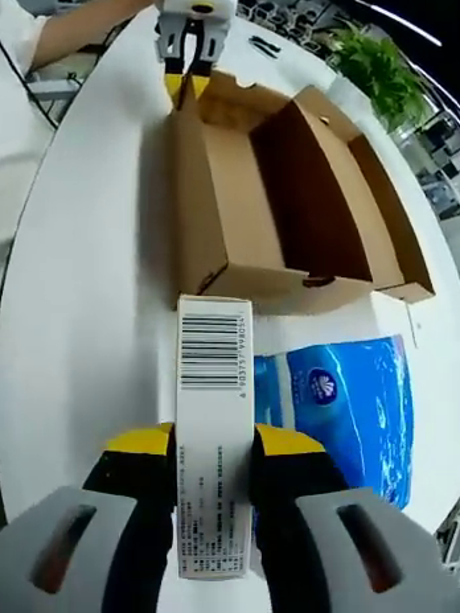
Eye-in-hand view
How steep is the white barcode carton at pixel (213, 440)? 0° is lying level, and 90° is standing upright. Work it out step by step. Ends: lower (209, 578); upper (214, 296)
Axis, upper to lower (right, down, forward): (0.01, 0.95, -0.31)
Up: (0.47, -0.31, -0.83)
Result: 2°
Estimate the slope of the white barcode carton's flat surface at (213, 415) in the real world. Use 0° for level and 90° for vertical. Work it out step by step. Normal (right, down, forward): (0.16, -0.32, -0.93)
Up: (0.47, -0.31, -0.83)
Result: 18°
